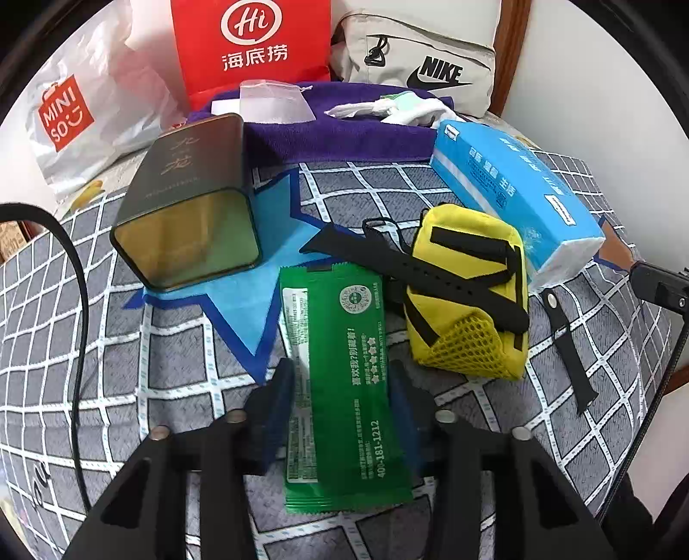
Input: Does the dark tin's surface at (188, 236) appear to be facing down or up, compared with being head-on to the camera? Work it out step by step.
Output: Normal (right, down, forward): x=0.30, y=0.80, z=-0.53
Result: Down.
